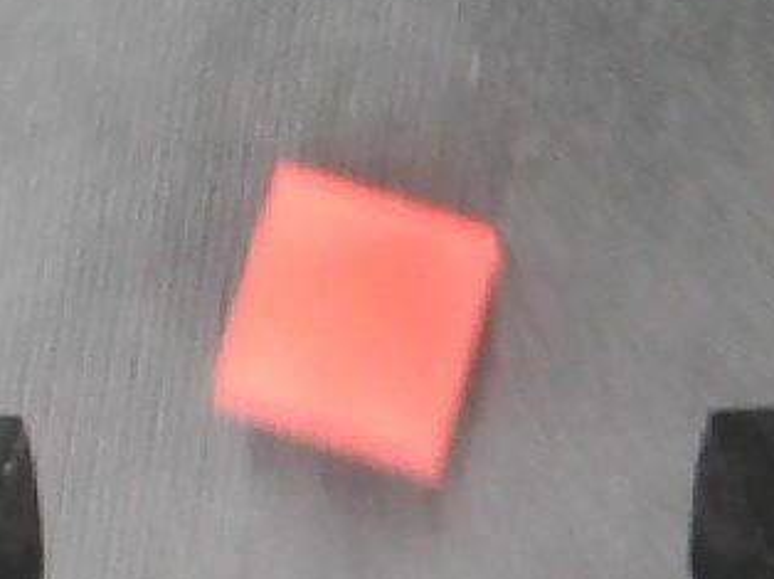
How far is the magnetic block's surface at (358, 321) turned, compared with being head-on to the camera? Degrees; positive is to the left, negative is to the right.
9
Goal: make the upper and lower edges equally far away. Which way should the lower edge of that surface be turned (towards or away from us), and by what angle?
turn it 3 deg towards us
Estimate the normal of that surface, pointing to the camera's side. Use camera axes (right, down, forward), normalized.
[-0.13, 0.02, -0.99]
